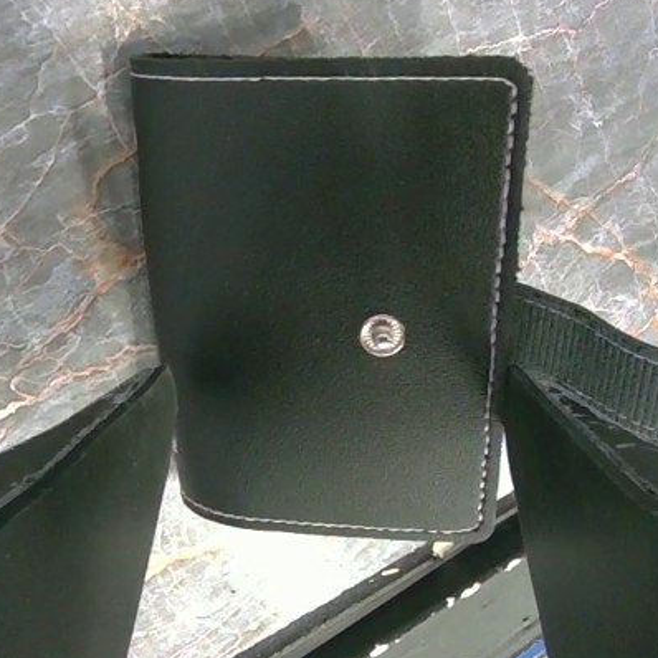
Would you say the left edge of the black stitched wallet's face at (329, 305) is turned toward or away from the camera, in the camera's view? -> away
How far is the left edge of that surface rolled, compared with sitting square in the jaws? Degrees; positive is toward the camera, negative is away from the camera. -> -8
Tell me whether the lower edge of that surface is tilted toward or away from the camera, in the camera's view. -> away
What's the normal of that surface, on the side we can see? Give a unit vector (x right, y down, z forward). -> x=-0.15, y=0.38, z=-0.91
